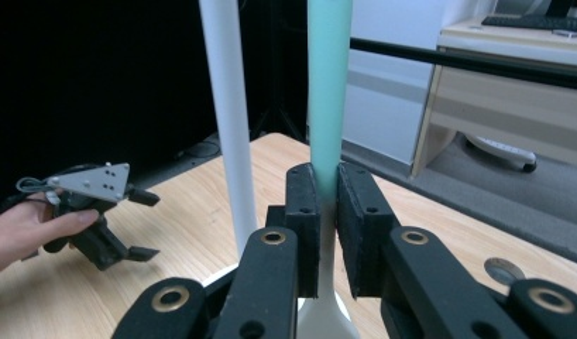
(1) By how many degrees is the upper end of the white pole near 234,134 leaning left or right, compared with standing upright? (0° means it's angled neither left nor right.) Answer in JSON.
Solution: {"direction": "right", "degrees": 1}
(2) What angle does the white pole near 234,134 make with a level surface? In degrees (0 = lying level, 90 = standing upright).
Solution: 87°
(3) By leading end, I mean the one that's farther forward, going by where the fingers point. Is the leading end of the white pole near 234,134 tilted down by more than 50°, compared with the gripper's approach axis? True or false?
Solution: true
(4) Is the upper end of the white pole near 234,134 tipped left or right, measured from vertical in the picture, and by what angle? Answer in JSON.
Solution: {"direction": "left", "degrees": 6}
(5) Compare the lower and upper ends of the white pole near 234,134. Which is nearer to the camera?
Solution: upper
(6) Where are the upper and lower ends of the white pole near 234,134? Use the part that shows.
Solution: 219,0 and 247,255
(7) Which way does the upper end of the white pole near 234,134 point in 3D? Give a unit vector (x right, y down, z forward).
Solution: [0.01, -0.81, -0.59]
